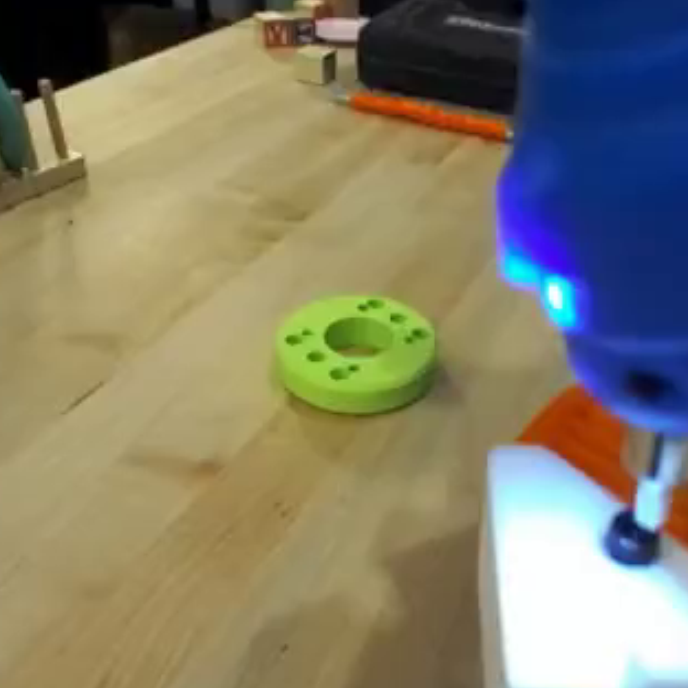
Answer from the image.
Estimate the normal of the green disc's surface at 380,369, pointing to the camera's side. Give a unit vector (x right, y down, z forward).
[0.00, -0.80, -0.60]
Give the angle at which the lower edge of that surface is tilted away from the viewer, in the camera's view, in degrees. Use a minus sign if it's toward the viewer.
-51
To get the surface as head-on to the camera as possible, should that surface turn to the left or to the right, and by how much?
Turn it 3° to the left.
